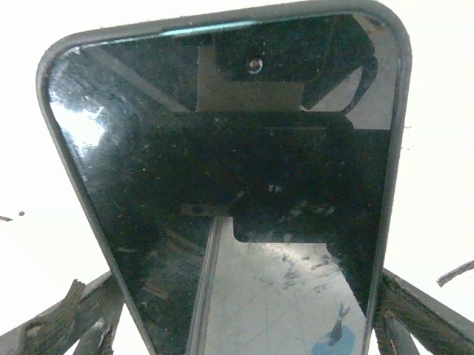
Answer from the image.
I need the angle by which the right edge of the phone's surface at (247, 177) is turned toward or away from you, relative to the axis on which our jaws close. toward by 2°
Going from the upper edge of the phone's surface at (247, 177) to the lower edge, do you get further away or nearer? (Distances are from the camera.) further away
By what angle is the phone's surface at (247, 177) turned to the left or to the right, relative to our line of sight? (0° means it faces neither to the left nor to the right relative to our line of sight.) left by 1°
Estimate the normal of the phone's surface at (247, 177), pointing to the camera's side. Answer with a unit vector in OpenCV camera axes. (-0.05, 0.42, -0.91)
